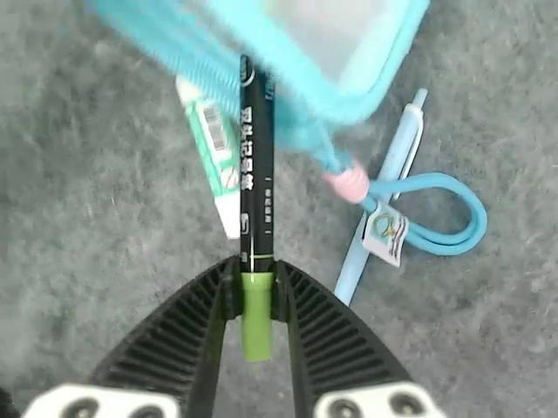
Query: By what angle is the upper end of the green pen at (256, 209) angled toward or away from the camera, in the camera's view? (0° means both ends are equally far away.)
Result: 0 degrees
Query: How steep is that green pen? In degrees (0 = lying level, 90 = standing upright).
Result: 7 degrees
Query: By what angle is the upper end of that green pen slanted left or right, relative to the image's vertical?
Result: 0 degrees
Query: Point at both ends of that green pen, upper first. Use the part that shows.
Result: (255, 56) and (257, 361)
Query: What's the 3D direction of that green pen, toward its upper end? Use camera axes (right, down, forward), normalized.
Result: (-0.01, -1.00, 0.00)
